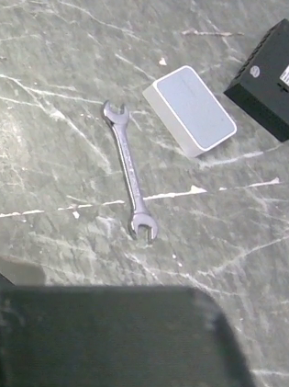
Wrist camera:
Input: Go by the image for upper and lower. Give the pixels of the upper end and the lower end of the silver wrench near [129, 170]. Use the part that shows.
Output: [112, 99] and [146, 242]
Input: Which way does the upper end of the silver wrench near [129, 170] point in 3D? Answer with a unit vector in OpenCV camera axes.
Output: x=-0.20, y=-0.95, z=0.21
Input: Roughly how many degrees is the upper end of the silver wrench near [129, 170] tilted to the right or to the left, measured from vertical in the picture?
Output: Left by 13°
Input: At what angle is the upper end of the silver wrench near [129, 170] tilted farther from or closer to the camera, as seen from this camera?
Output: Farther by 16°
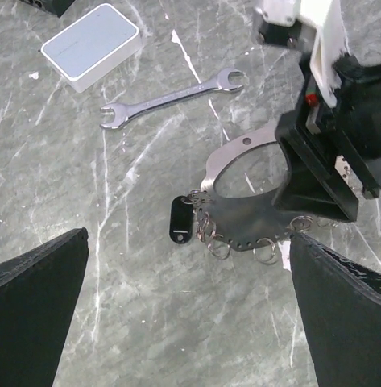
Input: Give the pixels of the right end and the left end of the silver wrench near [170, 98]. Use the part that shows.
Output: [242, 75] and [98, 121]
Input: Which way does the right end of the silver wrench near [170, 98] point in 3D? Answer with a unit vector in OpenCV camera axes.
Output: x=0.94, y=-0.33, z=0.07
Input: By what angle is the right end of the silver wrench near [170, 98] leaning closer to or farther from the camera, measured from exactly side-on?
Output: Farther by 6°
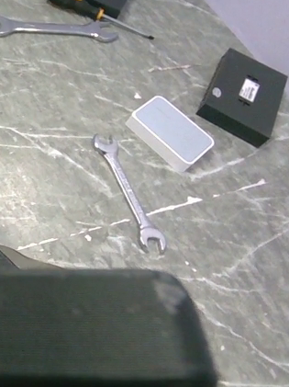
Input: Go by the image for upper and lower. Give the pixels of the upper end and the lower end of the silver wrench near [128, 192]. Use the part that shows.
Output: [100, 133] and [159, 255]
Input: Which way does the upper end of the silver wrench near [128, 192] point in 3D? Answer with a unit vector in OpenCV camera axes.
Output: x=-0.40, y=-0.87, z=0.30
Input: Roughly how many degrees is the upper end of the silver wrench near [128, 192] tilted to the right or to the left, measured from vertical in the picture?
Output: Left by 26°
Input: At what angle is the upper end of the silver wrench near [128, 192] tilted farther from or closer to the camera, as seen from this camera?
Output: Farther by 19°
